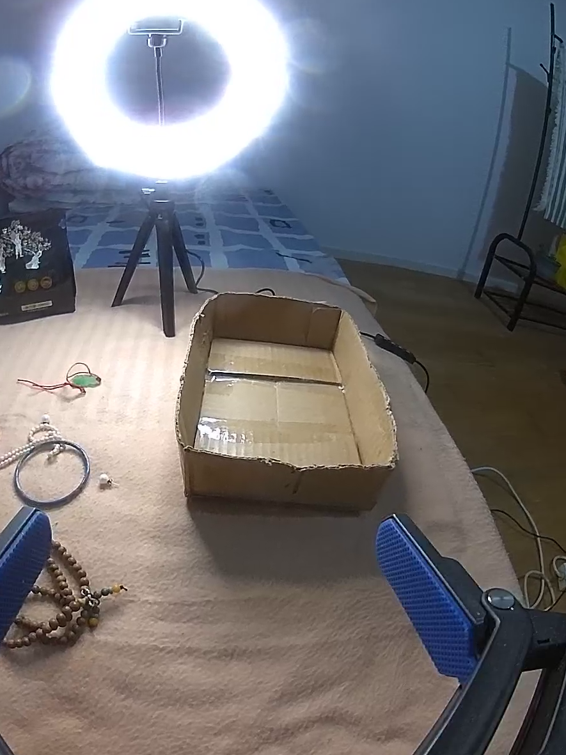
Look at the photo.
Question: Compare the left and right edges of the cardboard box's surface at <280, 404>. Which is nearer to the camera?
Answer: the left edge

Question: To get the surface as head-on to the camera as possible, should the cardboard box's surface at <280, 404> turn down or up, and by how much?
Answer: turn it 50° down

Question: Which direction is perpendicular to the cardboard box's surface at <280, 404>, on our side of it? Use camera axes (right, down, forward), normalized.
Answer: x=0.16, y=-0.80, z=-0.58

